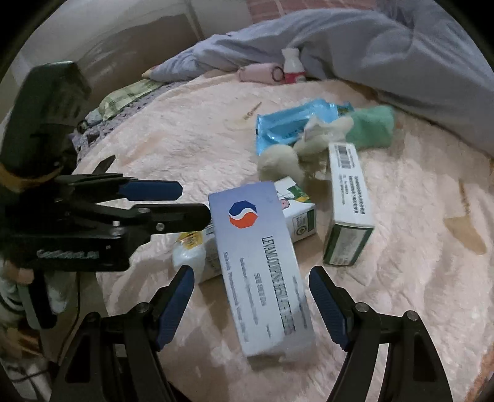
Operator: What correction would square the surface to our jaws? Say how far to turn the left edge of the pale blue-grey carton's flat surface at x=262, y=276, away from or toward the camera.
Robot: turn it 3 degrees toward the camera
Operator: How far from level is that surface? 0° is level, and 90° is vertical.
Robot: 24 degrees
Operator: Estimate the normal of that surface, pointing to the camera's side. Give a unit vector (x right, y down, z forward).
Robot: (-0.06, -0.40, -0.91)
